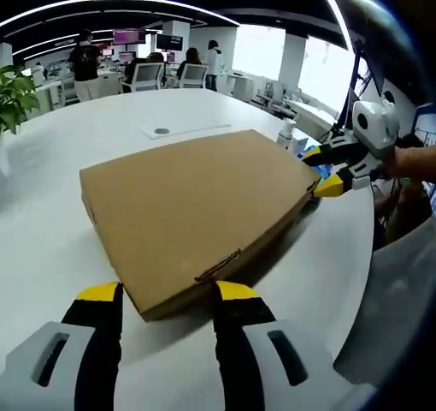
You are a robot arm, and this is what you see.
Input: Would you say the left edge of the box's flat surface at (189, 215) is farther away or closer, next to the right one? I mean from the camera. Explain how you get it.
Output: Normal (right, down, forward): [0.25, -0.66, -0.70]
Result: Closer.
